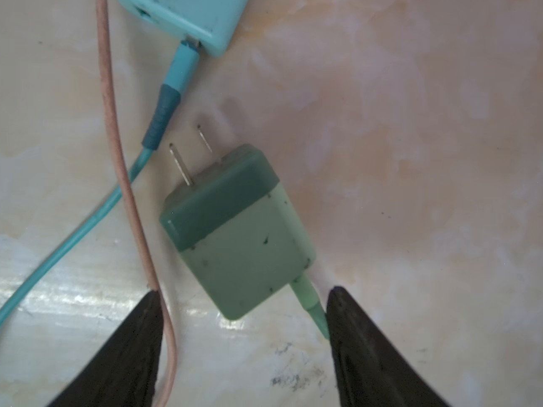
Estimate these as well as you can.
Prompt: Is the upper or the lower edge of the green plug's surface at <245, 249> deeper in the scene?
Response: lower

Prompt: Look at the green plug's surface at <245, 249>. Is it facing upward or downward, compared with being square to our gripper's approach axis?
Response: up

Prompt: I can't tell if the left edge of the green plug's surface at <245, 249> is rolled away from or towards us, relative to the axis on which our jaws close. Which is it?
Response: towards

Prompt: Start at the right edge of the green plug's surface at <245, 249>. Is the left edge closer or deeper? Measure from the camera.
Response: closer

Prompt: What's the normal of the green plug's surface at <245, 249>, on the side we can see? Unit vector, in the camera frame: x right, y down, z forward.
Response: [0.25, 0.35, -0.90]

